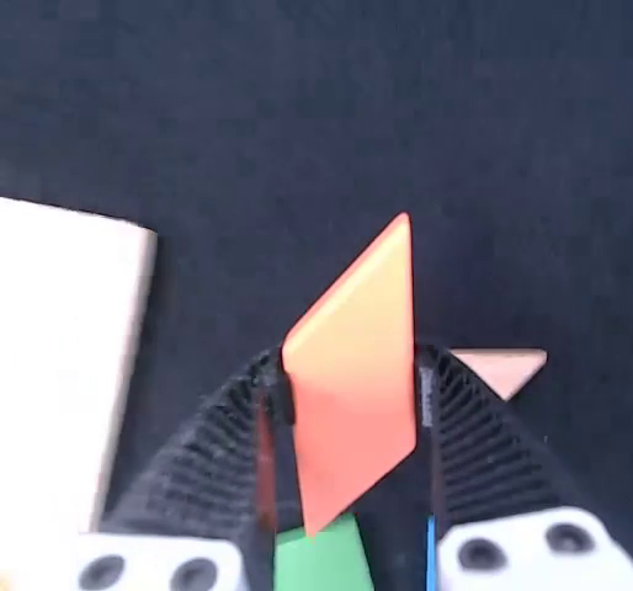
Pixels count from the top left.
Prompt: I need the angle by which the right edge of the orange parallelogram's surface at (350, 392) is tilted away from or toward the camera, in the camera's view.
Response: 6° toward

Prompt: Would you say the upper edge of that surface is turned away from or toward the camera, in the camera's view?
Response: toward

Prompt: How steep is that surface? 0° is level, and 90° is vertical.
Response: 24°

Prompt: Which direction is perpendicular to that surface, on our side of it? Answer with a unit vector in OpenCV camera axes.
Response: (-0.15, 0.38, -0.91)

